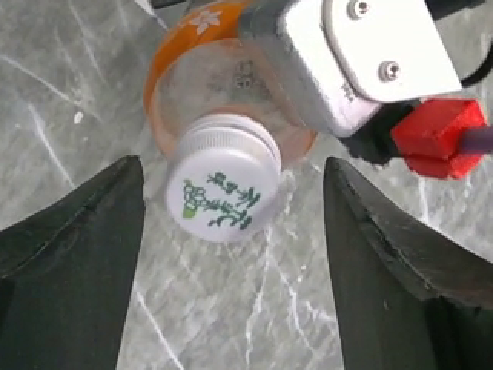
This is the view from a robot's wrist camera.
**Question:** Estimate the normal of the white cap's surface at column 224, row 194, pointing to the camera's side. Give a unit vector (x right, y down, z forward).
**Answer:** (0.05, 0.52, -0.85)

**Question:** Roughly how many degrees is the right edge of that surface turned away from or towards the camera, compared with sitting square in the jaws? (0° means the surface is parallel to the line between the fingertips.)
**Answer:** Away by 4°

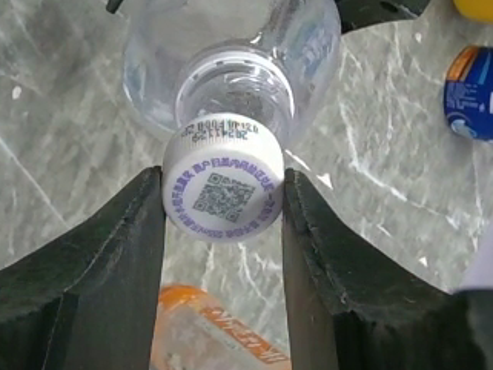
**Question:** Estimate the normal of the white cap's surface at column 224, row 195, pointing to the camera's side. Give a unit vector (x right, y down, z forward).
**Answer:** (0.03, 0.63, -0.78)

